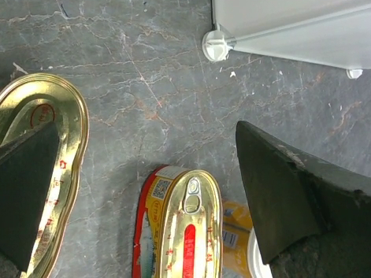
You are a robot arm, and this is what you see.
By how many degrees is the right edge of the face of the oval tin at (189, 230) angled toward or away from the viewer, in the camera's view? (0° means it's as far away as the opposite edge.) away by 44 deg
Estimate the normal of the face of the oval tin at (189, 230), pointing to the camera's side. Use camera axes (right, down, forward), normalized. (0.67, 0.06, -0.74)
